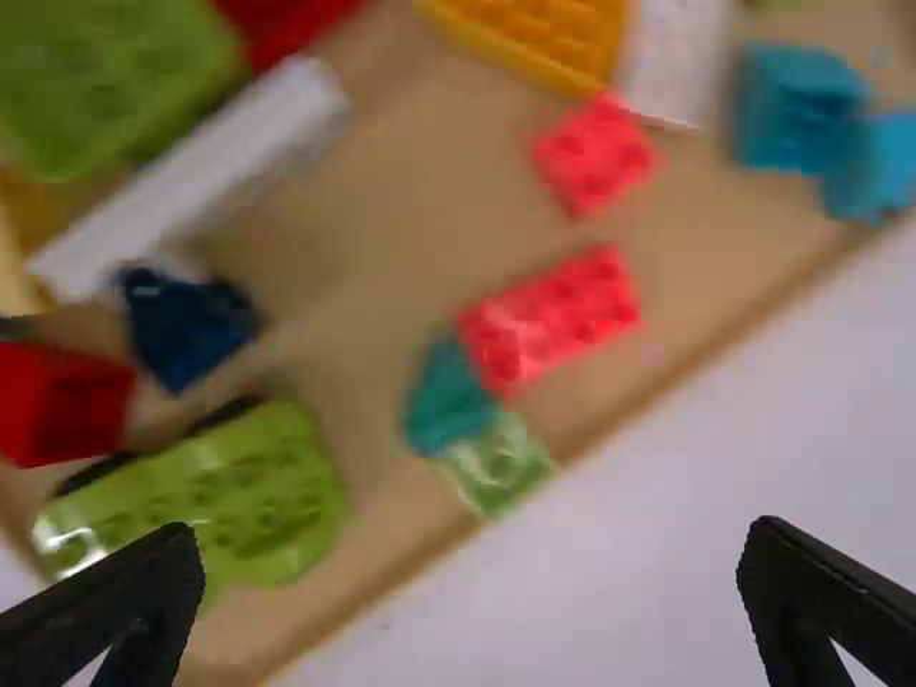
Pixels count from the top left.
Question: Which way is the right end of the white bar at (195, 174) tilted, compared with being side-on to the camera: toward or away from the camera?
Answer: Toward

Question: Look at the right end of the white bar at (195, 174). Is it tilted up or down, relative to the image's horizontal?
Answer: Up

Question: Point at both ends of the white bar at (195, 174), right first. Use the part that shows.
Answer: (337, 79) and (38, 281)

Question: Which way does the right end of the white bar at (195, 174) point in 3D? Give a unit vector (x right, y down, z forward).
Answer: x=0.85, y=-0.52, z=-0.09

